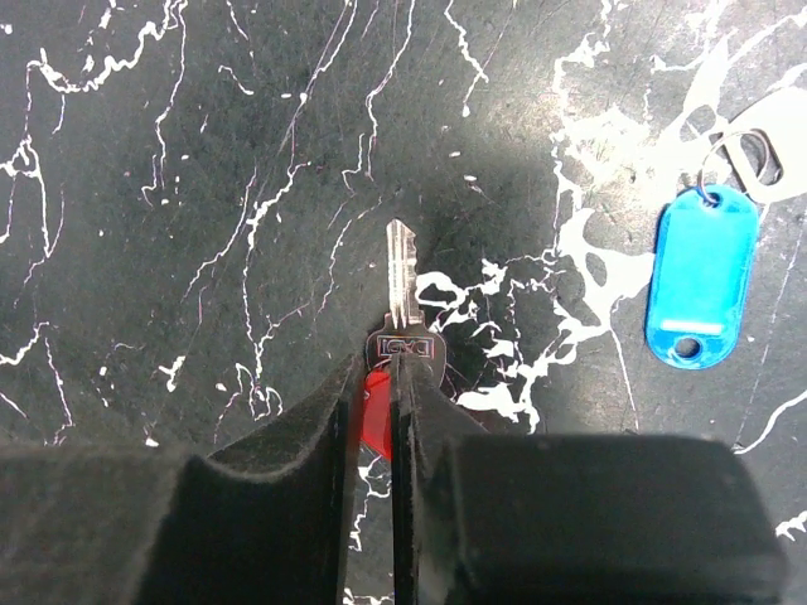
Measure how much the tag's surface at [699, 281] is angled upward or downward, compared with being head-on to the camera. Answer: 11 deg down
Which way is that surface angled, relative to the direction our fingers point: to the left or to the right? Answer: left
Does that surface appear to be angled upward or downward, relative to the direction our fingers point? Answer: up
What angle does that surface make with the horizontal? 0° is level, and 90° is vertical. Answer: 6 deg
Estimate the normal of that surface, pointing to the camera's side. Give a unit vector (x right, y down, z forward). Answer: (-0.33, 0.22, -0.92)
